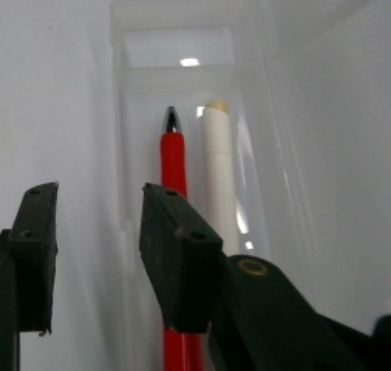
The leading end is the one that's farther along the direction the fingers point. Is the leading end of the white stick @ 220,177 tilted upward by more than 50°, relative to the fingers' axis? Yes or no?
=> yes
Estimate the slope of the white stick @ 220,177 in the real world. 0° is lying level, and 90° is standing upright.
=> 5°
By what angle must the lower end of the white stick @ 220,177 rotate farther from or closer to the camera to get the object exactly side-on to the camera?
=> turn it 13° farther from the camera
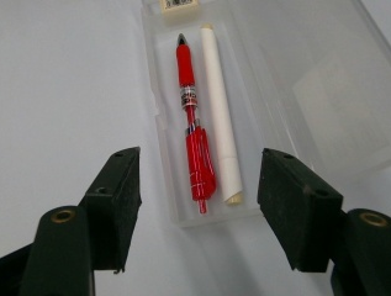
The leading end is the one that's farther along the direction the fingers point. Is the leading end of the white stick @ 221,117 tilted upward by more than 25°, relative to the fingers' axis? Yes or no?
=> yes
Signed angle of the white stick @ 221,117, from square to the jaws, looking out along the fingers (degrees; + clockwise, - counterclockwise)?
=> -5
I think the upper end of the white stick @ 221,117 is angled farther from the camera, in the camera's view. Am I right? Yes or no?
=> yes
